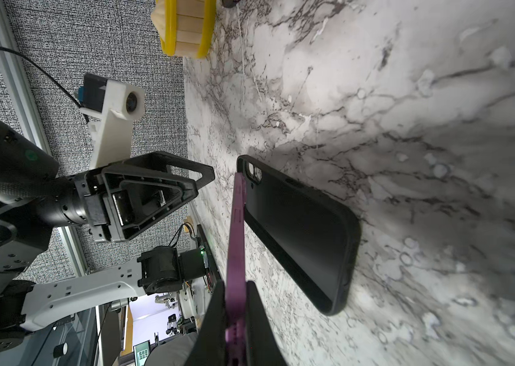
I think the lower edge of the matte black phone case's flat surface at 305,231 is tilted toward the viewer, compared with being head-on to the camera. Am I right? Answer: no
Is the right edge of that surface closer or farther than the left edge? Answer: closer
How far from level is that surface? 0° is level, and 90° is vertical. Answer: 2 degrees
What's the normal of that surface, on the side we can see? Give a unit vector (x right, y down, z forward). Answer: (-0.89, 0.15, -0.44)
